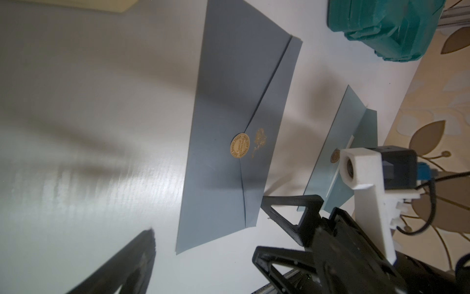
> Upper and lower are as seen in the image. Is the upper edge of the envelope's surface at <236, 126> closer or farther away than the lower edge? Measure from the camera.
Closer
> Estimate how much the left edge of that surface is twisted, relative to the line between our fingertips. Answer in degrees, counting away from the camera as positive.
-34
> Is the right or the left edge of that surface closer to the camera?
The left edge
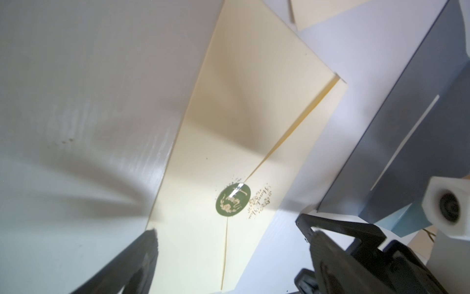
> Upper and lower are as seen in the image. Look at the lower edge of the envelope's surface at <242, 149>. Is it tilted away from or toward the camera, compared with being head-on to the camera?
Away from the camera
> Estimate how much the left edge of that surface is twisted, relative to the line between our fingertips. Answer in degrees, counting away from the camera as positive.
-22
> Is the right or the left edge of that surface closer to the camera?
The left edge
